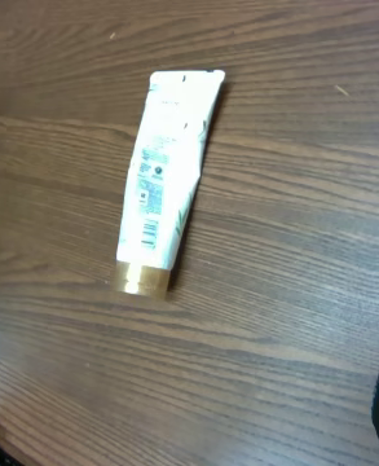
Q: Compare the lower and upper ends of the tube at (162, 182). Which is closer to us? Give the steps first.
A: Ends: upper (188, 62); lower (137, 295)
Axis, lower to upper (right, down, forward): x=0.20, y=-0.97, z=0.16
Result: Lower.
